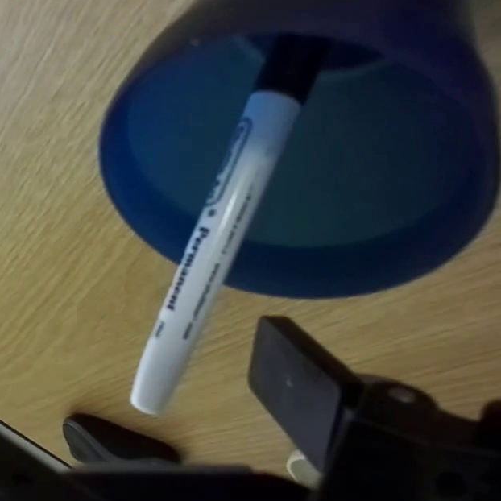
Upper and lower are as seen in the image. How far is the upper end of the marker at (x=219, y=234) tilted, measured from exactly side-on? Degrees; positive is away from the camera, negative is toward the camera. 2
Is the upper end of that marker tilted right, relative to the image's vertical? Yes.
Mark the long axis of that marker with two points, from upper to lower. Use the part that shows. (x=305, y=34) and (x=143, y=411)
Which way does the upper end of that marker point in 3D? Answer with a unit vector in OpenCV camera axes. [0.37, -0.93, 0.02]
